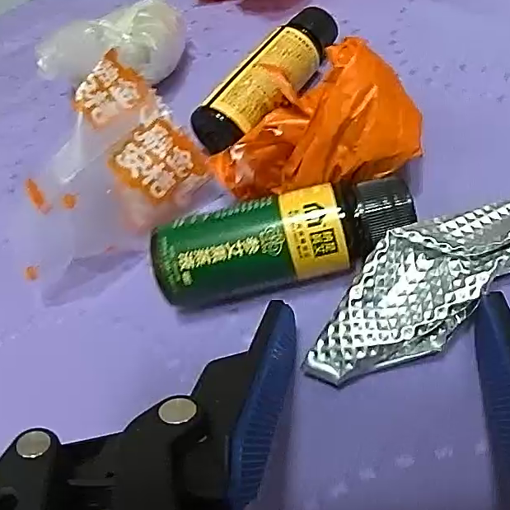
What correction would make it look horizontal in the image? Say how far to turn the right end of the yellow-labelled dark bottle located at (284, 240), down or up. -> turn it 17° down
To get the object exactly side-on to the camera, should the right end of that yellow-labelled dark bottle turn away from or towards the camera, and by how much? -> turn it 7° away from the camera
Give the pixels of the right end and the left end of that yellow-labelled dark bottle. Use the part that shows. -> (412, 200) and (156, 279)
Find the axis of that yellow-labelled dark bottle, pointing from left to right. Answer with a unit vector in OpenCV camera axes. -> (0.94, -0.29, -0.17)
